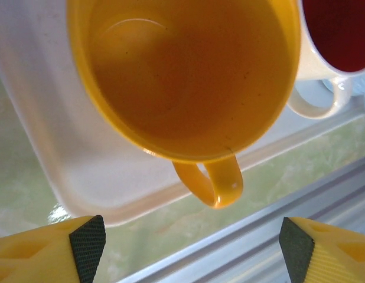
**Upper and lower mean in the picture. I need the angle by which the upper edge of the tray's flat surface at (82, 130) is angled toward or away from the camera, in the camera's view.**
Toward the camera by 5°.

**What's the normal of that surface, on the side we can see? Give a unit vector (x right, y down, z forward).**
[0.38, 0.13, -0.92]

